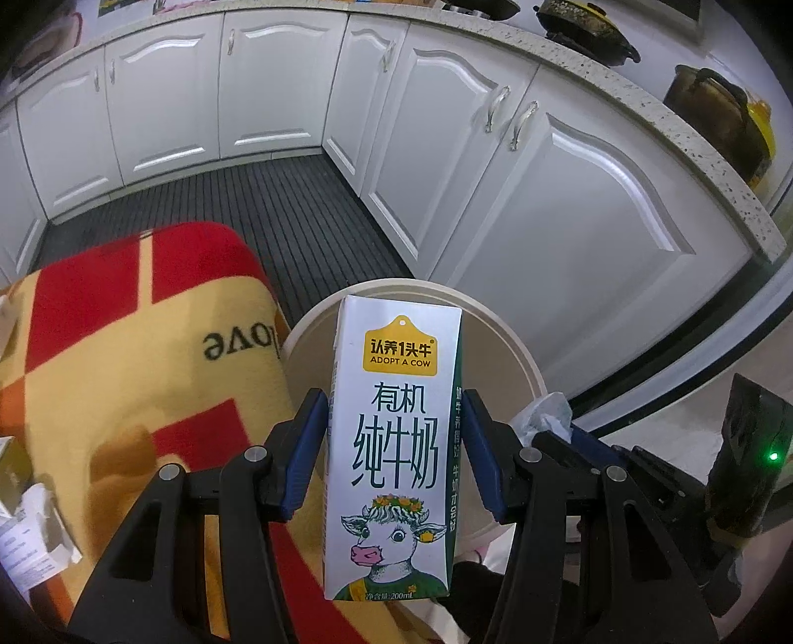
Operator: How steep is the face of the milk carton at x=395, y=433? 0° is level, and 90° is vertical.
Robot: 15°
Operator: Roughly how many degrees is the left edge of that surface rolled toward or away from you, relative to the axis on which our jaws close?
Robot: toward me by 4°
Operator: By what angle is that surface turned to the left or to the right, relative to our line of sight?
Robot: to the right by 5°
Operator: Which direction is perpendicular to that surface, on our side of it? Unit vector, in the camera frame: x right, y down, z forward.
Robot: [0.09, -0.42, -0.90]
